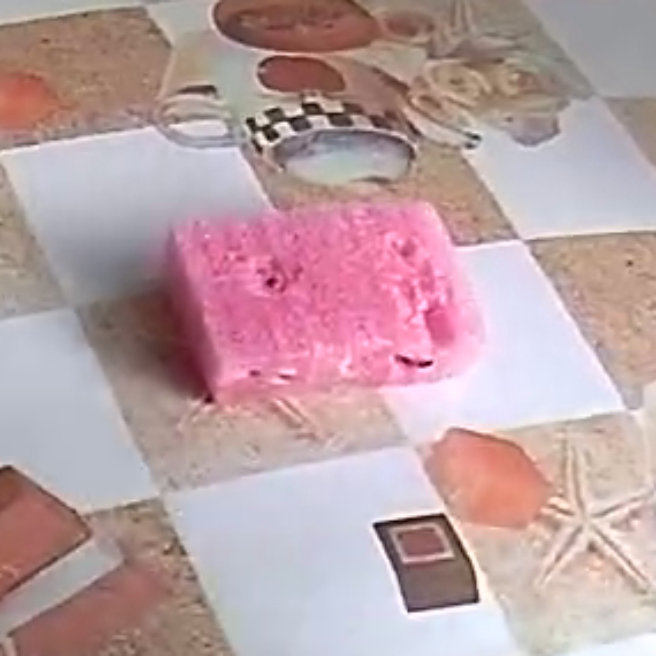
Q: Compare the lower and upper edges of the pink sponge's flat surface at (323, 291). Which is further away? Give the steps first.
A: Normal (right, down, forward): (0.21, -0.58, -0.79)
Result: the upper edge
